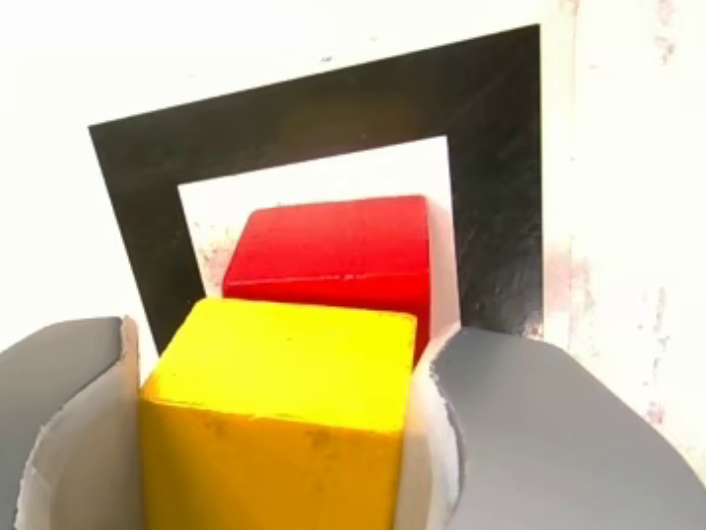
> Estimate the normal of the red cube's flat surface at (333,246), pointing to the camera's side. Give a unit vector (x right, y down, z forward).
(-0.06, -0.90, -0.43)
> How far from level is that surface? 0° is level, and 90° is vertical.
90°
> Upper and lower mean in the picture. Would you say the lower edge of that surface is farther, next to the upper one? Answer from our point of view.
no
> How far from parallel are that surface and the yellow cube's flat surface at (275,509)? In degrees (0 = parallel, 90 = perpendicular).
78°
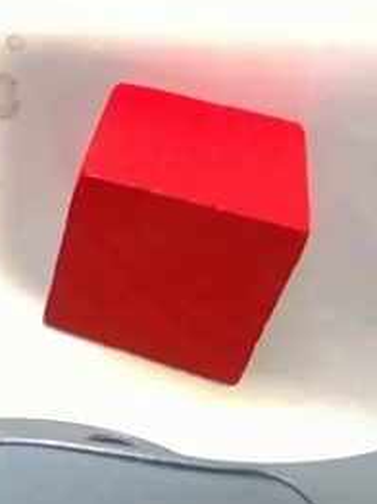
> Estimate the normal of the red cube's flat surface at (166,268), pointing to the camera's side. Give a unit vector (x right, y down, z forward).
(-0.11, 0.58, -0.81)
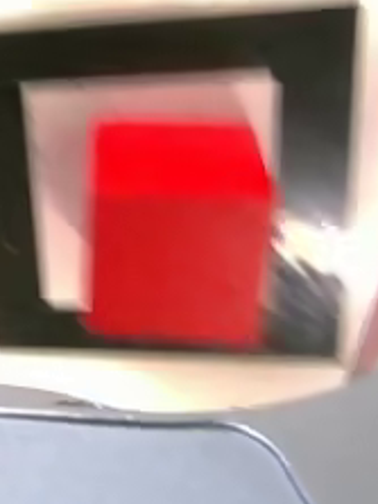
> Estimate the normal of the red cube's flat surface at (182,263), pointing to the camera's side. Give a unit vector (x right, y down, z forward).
(0.13, 0.55, -0.83)
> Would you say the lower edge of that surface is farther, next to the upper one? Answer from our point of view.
yes
